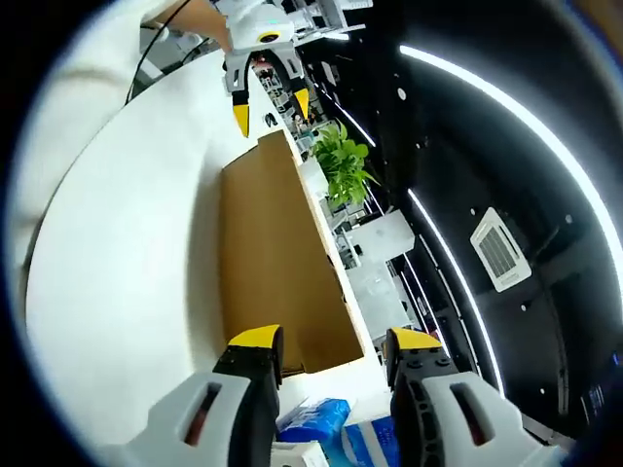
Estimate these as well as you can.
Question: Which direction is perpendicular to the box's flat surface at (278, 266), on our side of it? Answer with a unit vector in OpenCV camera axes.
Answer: [-0.38, -0.42, -0.82]

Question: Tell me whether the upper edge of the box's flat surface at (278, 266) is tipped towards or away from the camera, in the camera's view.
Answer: away from the camera

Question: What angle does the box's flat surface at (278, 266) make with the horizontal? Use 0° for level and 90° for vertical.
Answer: 89 degrees

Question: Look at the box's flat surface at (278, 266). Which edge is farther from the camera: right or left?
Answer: the left edge

